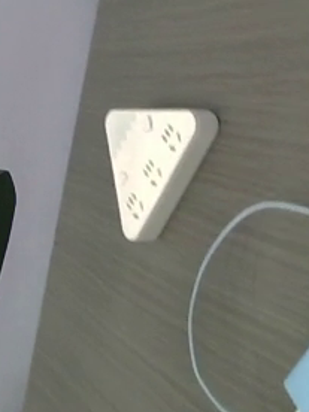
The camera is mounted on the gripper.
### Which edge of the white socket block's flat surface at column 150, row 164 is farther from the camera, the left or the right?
Left.

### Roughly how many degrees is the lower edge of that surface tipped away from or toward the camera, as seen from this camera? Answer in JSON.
{"direction": "none", "degrees": 0}

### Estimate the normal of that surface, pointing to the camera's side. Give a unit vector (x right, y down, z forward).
x=-0.76, y=0.05, z=-0.64

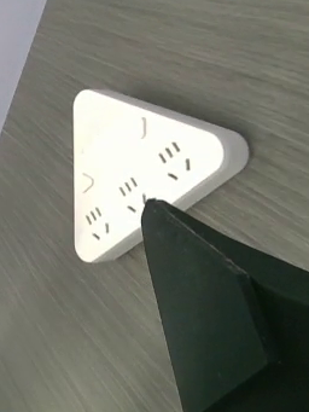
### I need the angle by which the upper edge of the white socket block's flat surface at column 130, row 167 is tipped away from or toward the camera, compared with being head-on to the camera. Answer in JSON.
{"direction": "toward", "degrees": 2}

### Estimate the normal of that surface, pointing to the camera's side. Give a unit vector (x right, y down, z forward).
x=-0.61, y=0.08, z=-0.79

